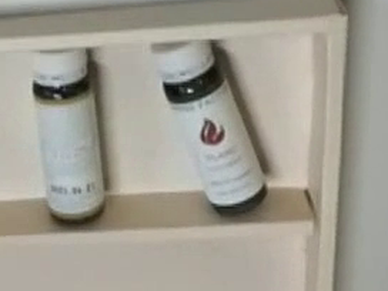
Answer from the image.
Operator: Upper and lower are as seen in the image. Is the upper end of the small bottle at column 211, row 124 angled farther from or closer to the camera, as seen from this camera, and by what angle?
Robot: 27 deg closer
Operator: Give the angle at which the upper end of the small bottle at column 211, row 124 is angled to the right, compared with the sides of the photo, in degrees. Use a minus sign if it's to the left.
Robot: -21
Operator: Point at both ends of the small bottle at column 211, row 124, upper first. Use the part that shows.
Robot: column 177, row 36 and column 245, row 211
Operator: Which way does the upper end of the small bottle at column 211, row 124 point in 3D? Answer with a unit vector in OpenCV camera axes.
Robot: [-0.33, -0.83, -0.46]
